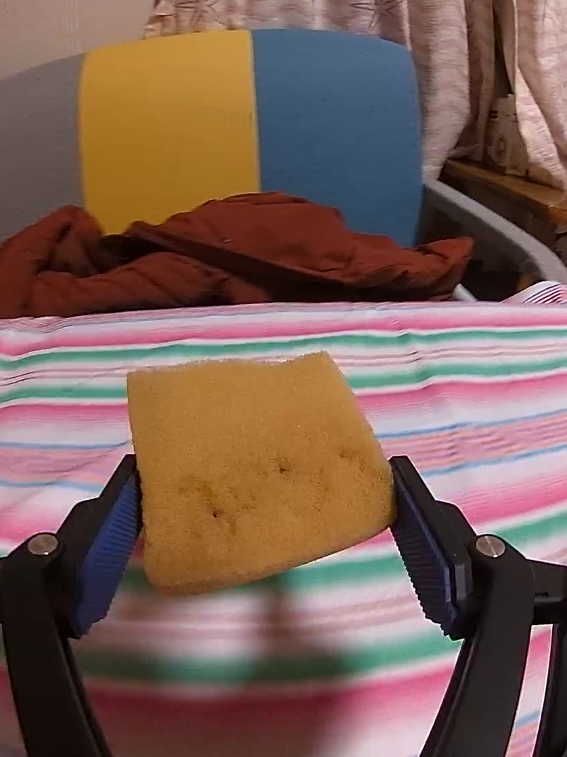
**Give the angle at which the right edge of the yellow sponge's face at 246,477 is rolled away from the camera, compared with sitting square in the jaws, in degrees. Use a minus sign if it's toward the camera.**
2

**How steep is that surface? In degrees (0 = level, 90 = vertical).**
17°

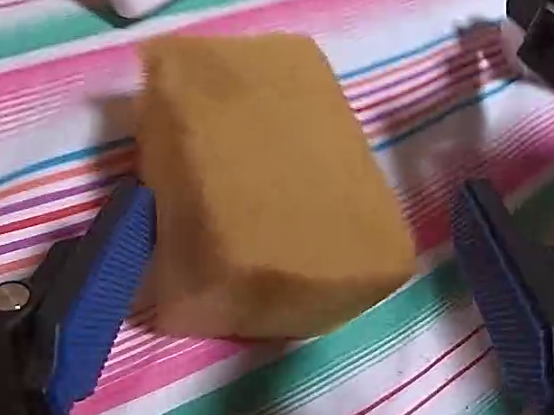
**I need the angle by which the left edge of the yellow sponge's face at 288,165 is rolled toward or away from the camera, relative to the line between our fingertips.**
12° toward the camera

